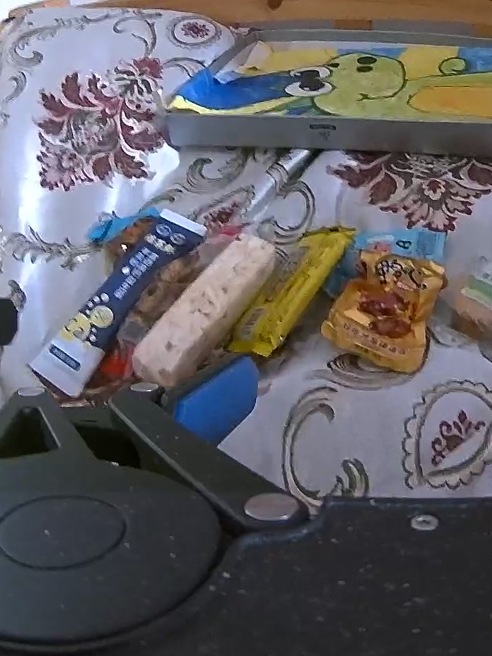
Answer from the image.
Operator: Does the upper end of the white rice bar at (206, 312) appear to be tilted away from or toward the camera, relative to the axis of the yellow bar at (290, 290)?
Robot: Away.
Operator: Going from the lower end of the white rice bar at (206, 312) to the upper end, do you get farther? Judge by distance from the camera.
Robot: Yes.
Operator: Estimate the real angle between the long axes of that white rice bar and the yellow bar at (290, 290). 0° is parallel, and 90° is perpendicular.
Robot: 14 degrees.
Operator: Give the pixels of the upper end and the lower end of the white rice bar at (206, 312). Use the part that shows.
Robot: (269, 241) and (146, 385)
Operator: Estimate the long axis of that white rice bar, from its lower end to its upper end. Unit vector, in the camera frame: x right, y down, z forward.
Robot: x=0.56, y=-0.70, z=0.45
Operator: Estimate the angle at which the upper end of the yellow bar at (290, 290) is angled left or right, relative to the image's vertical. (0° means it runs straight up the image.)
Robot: Right by 37 degrees.
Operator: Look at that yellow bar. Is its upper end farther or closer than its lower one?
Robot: Farther.
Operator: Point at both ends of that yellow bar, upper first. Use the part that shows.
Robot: (343, 220) and (238, 360)
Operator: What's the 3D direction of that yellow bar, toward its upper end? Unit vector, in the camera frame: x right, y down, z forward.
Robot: x=0.60, y=-0.77, z=0.22
